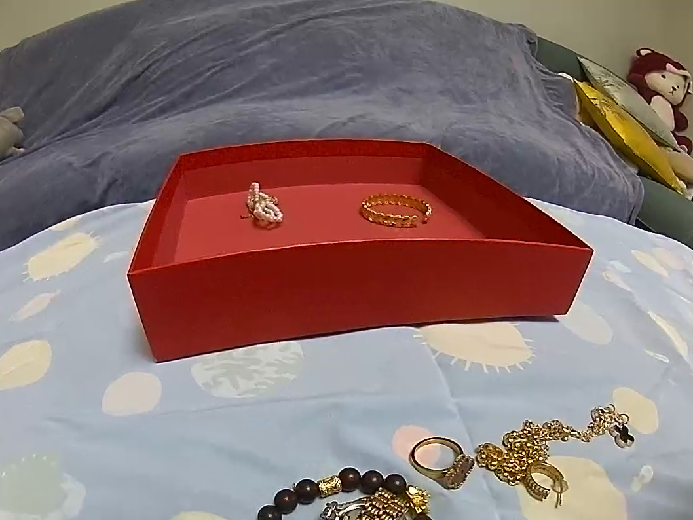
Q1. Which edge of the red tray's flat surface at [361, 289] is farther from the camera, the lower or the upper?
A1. lower

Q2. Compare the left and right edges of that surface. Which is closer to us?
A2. left

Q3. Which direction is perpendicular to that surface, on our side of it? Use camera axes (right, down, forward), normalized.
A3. (0.26, 0.47, -0.84)

